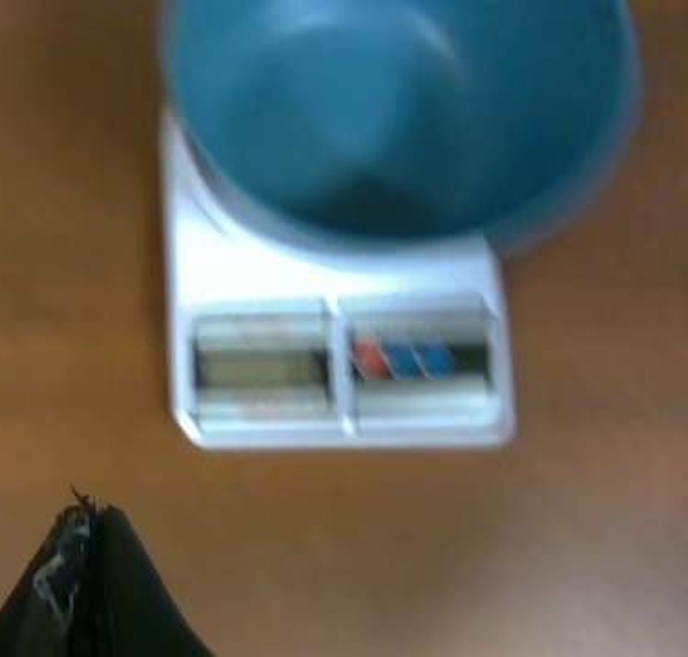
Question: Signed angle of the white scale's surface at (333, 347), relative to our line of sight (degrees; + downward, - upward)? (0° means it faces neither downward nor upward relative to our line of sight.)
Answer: -4

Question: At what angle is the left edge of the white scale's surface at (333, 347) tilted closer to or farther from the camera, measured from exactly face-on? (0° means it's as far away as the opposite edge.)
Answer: 17 deg closer to the camera

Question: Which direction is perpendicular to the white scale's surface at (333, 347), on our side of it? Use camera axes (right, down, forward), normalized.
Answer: [0.31, -0.09, -0.95]

